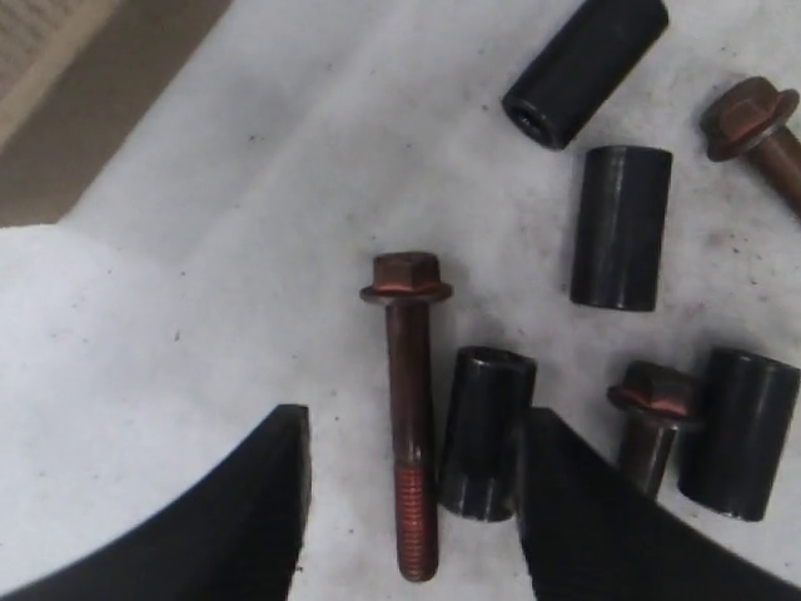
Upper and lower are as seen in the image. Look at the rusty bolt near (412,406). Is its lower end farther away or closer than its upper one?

farther away

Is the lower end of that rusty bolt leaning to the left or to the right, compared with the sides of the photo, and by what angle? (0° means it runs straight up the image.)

right by 3 degrees

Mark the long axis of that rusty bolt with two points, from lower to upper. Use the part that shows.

(420,581) and (405,252)

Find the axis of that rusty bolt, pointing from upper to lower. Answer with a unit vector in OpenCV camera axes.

(0.05, 0.98, 0.20)

